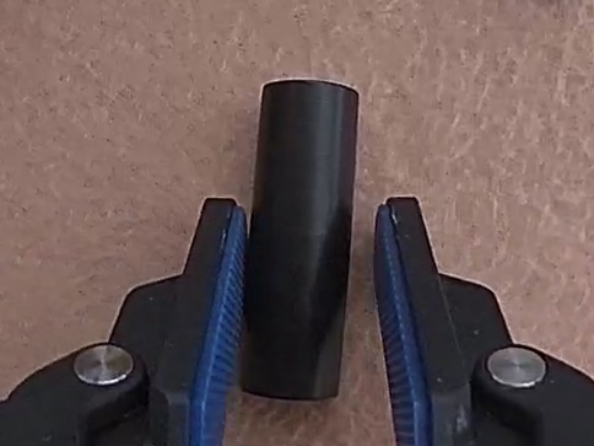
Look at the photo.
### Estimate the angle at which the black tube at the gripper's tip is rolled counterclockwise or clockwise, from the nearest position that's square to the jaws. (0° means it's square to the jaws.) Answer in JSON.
{"direction": "CW", "degrees": 5}

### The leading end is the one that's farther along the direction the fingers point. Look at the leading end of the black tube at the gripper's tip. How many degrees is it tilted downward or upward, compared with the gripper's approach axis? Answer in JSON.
{"direction": "up", "degrees": 59}

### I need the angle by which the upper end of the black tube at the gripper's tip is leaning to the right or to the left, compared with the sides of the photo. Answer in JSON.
{"direction": "right", "degrees": 5}

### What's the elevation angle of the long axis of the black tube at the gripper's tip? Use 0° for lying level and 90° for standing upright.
2 deg

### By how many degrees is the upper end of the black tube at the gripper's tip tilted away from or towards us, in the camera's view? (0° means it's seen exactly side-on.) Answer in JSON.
{"direction": "none", "degrees": 0}

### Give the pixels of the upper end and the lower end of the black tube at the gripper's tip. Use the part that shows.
[313, 79] and [285, 400]

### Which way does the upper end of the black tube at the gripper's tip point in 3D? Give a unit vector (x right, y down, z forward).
[0.09, -1.00, 0.03]

